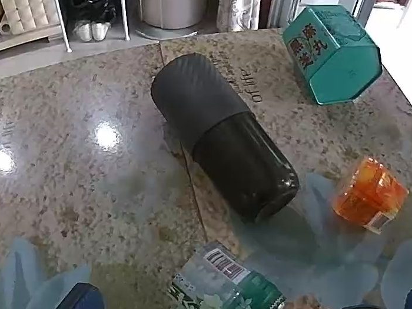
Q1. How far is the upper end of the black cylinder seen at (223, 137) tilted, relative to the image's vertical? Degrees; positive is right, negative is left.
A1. -38

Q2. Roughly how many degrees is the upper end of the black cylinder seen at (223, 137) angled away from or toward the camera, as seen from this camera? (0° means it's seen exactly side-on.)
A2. Away from the camera by 24°.

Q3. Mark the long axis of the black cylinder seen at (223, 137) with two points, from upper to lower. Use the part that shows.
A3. (166, 63) and (280, 211)

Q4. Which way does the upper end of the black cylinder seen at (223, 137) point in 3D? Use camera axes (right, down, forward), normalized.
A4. [-0.55, -0.75, 0.37]

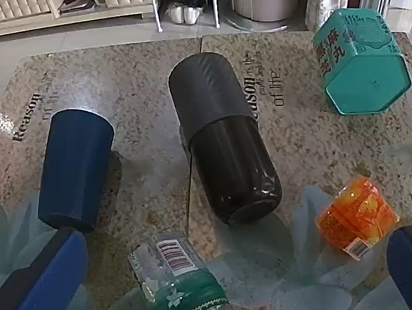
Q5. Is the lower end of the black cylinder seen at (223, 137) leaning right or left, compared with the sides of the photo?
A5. Right.

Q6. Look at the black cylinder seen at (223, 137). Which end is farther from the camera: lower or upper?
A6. The upper end.

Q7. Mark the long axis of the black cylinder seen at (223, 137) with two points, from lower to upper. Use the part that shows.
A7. (252, 221) and (195, 54)

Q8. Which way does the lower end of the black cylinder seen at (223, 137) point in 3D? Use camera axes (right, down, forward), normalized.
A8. [0.26, 0.86, -0.44]

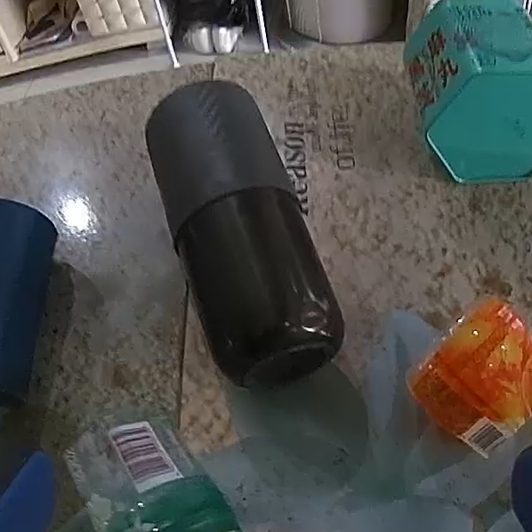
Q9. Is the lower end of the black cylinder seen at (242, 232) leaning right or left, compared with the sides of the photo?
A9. Right.

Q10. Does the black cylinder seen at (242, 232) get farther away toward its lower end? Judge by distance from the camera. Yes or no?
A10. No.

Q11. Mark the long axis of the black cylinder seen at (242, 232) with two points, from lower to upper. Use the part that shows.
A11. (294, 383) and (193, 81)

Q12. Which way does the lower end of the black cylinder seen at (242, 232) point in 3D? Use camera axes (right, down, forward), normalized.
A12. [0.30, 0.86, -0.42]

